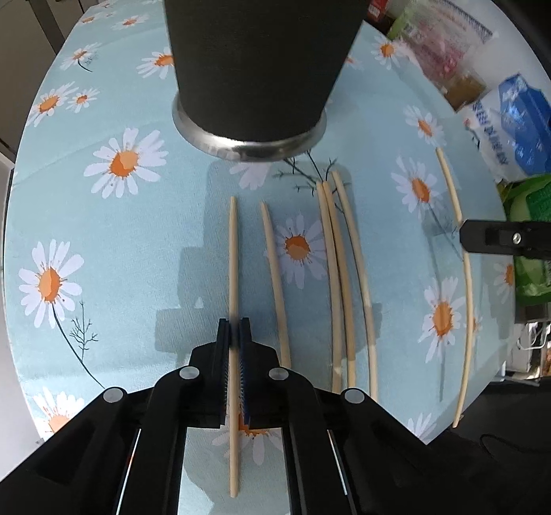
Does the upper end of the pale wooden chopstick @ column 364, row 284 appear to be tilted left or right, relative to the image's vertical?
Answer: left
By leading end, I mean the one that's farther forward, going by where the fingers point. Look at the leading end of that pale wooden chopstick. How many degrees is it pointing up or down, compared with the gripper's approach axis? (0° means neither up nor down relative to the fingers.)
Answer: 65 degrees up
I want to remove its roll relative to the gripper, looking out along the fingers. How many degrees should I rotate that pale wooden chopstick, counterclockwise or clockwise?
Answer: turn it 9 degrees clockwise
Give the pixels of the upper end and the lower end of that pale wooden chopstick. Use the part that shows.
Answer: column 335, row 170 and column 373, row 401
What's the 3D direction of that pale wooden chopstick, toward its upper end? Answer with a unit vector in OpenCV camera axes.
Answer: (-0.17, -0.97, 0.17)
